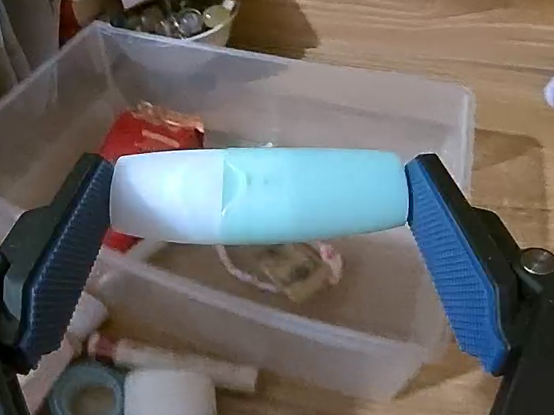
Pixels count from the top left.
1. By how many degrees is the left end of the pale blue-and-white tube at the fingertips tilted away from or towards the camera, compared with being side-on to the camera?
3 degrees towards
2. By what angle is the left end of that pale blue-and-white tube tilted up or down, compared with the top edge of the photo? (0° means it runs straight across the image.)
1 degree down
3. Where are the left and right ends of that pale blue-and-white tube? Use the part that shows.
(111, 195) and (407, 191)
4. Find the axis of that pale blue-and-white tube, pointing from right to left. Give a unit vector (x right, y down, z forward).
x=-1.00, y=0.02, z=-0.09
